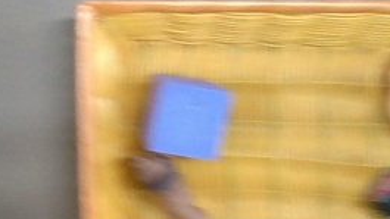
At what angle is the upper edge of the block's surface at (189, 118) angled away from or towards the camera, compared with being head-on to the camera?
towards by 5 degrees

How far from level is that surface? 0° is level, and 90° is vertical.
4 degrees

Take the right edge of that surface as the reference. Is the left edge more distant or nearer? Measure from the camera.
nearer

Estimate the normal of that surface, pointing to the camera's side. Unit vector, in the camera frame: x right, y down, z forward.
(0.21, 0.08, -0.98)

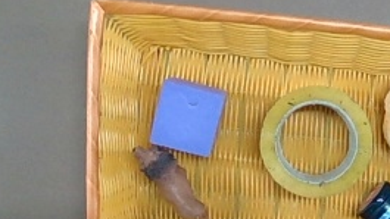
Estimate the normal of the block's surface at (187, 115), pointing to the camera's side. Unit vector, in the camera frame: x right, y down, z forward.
(-0.09, 0.02, -1.00)

